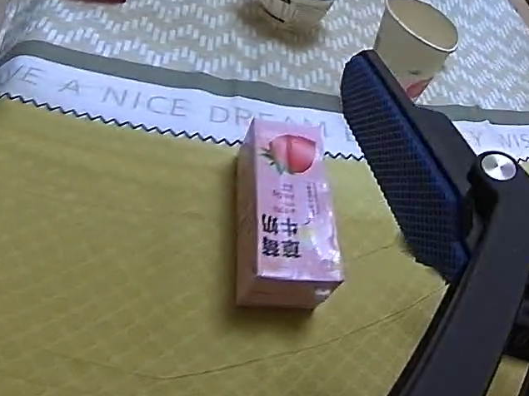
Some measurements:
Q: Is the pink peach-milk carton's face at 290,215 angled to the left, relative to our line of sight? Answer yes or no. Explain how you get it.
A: Normal (right, down, forward): x=0.33, y=-0.58, z=-0.75
Result: No.
